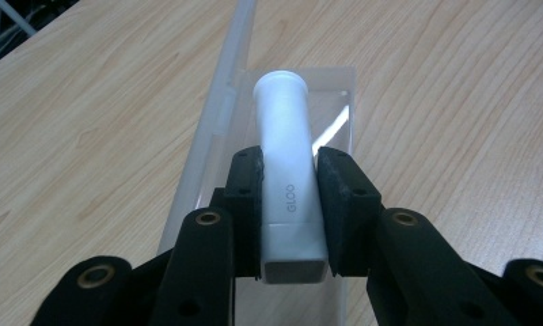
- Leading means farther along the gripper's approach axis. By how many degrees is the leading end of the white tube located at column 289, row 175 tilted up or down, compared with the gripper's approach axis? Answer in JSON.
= {"direction": "up", "degrees": 39}
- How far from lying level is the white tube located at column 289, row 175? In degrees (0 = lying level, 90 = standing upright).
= 5 deg
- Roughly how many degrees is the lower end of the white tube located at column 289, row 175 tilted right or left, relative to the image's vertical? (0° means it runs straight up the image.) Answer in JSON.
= {"direction": "right", "degrees": 4}
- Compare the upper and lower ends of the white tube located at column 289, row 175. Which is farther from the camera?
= upper
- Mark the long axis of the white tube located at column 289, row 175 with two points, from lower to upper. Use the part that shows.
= column 295, row 282 and column 282, row 70
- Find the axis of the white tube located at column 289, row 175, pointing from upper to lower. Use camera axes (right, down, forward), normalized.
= x=0.02, y=0.83, z=-0.55
